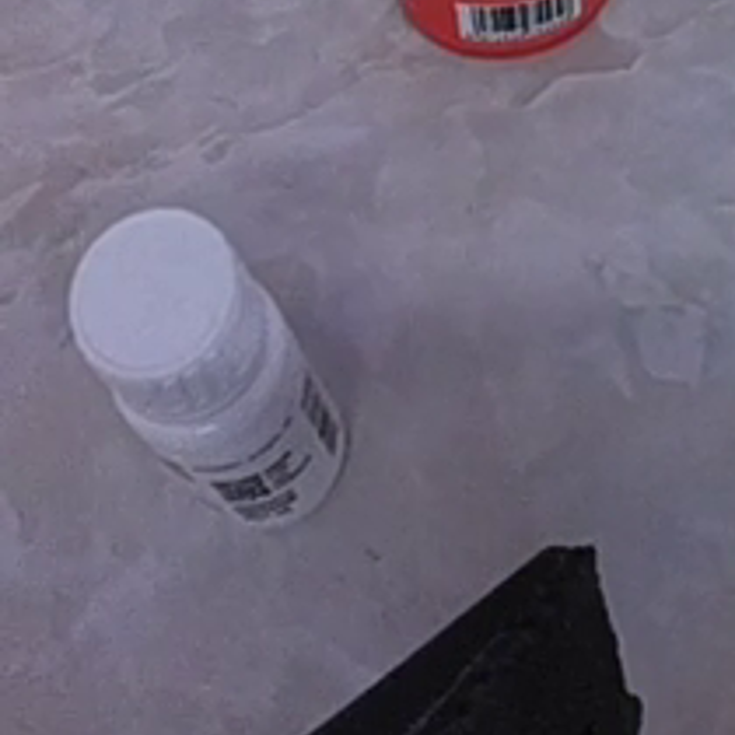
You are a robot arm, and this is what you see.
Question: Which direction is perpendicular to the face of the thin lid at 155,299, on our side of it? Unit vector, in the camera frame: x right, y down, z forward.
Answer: (-0.18, -0.38, -0.91)

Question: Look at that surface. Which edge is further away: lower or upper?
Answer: the upper edge

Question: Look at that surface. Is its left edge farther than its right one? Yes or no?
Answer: yes

